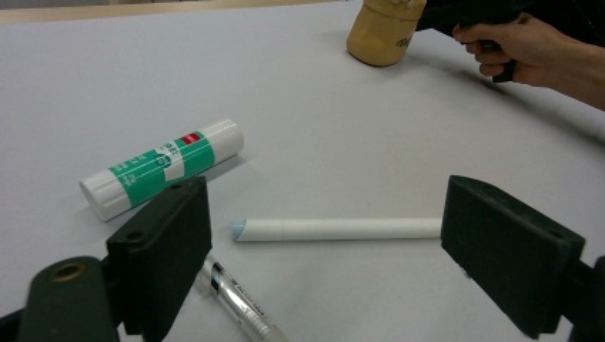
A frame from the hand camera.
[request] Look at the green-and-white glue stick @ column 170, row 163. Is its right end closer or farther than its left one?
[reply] farther
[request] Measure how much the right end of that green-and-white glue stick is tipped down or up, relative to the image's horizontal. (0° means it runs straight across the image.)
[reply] up by 25 degrees
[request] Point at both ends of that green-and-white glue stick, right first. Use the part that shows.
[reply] column 240, row 130 and column 88, row 203
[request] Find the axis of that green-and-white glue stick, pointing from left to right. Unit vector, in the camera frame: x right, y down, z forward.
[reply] [0.64, -0.44, 0.63]
